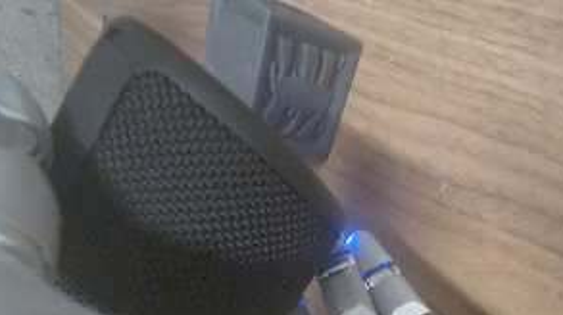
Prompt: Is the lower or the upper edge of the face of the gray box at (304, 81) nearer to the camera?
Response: The upper edge

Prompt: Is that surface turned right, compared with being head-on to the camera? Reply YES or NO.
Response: YES

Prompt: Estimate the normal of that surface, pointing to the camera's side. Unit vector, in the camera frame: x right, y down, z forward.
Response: (0.51, 0.37, -0.78)

